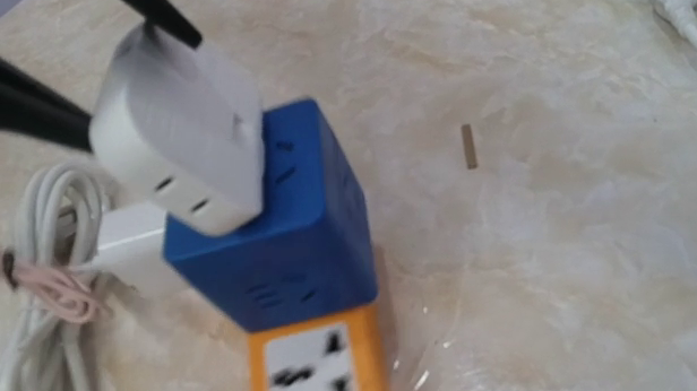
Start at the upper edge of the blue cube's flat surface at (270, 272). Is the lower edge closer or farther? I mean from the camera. Farther
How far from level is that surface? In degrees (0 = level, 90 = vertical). 90 degrees
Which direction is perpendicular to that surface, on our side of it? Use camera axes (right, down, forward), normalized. [0.12, 0.77, -0.63]
